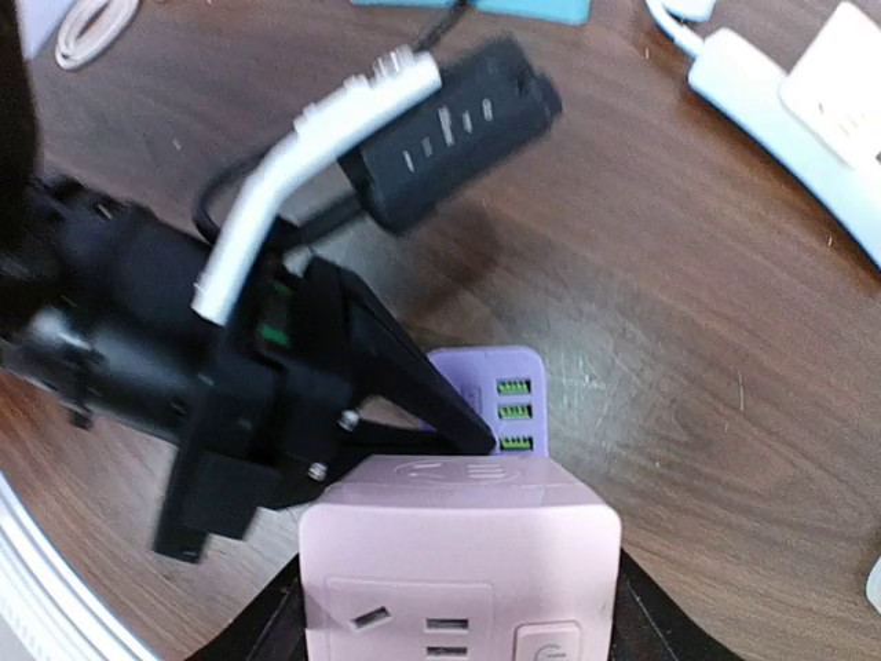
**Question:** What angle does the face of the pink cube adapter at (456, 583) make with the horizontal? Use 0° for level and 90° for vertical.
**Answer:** 5°

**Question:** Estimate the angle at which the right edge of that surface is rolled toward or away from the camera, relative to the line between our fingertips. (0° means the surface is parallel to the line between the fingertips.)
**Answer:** Toward by 1°

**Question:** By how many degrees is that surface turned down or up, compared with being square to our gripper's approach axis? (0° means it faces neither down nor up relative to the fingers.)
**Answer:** Up by 31°

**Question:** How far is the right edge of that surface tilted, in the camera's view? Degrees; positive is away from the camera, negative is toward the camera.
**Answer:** -1

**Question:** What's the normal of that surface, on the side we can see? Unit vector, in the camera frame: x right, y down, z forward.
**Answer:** [-0.05, -0.12, -0.99]

